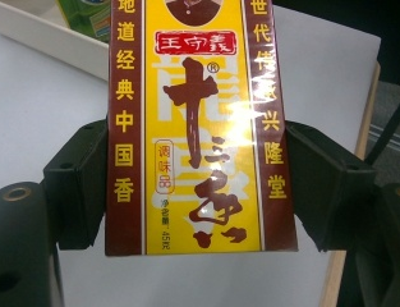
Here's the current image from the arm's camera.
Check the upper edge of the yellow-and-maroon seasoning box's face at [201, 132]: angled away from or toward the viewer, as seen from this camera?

Away from the viewer

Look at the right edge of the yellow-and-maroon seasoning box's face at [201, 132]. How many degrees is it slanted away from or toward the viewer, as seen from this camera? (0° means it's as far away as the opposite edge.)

7 degrees away from the viewer

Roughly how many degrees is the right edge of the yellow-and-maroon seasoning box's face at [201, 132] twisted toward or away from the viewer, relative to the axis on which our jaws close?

2 degrees away from the viewer

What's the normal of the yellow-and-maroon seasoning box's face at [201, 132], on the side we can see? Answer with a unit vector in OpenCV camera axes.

x=0.12, y=-0.21, z=-0.97

